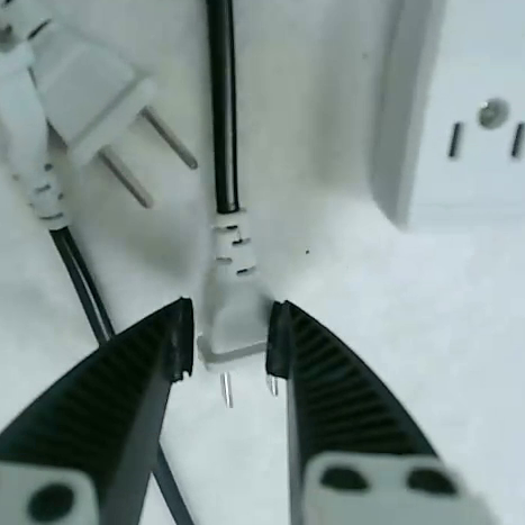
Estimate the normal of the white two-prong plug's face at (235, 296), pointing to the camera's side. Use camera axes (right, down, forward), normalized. x=0.14, y=0.32, z=-0.94
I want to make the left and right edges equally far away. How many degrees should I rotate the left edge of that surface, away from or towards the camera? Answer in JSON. {"turn": "away", "degrees": 6}
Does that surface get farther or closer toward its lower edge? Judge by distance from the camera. farther
